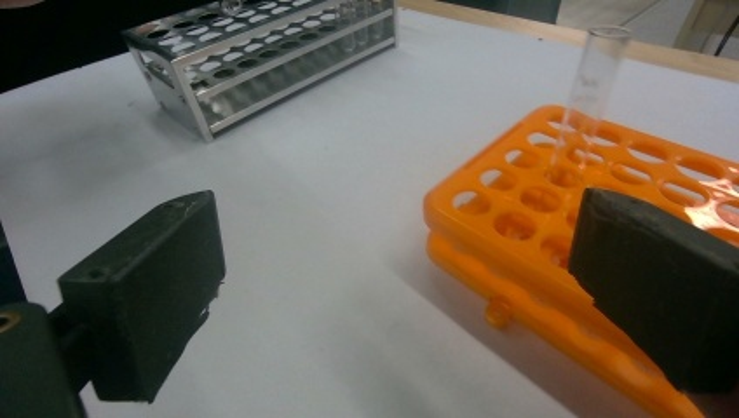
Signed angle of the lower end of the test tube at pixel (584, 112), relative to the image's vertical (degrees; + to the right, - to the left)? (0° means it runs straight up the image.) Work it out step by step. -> Ends: lower (560, 186); upper (612, 27)
Result: -18
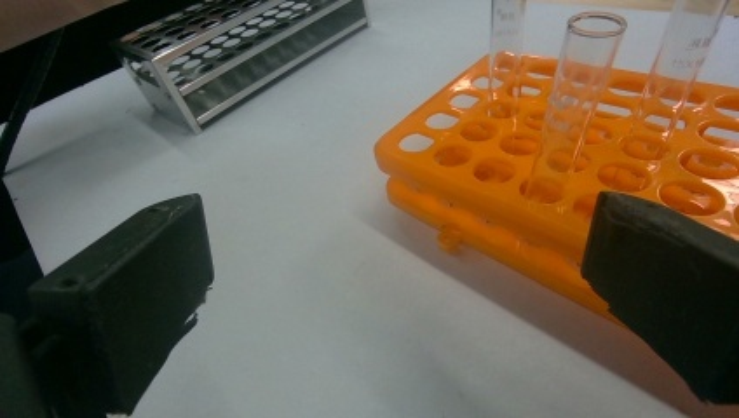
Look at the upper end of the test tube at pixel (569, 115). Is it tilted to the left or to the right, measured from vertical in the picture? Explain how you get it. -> Ends: upper (600, 13); lower (543, 203)
Result: right
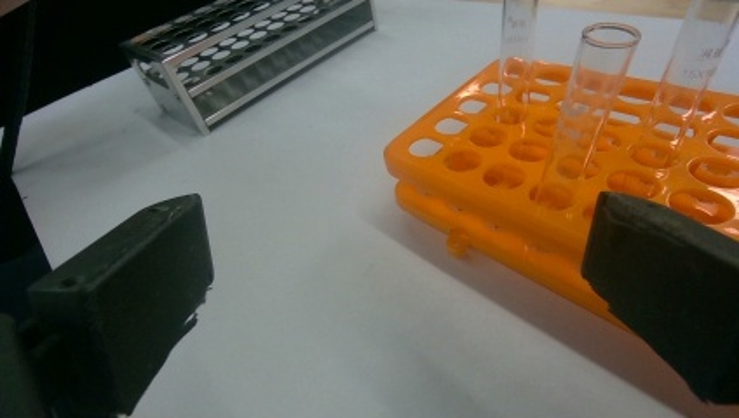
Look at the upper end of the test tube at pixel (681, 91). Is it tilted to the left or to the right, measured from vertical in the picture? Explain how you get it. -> Ends: upper (719, 0); lower (650, 167)
Result: right
